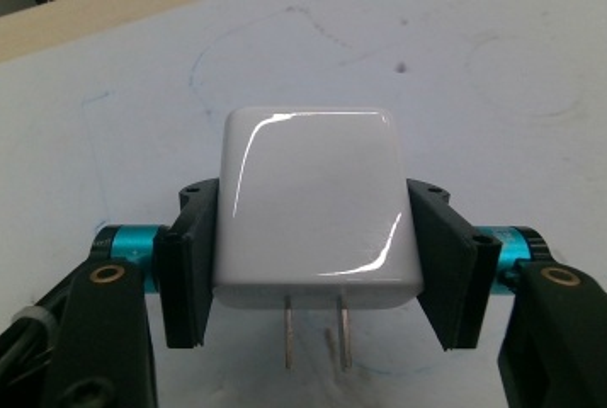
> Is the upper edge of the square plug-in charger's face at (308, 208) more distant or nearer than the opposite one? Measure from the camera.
More distant
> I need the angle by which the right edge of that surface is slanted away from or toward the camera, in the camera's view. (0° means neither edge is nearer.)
4 degrees away from the camera
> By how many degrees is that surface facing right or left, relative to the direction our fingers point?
1 degree left
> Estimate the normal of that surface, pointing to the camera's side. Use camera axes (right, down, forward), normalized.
(0.05, -0.46, -0.89)
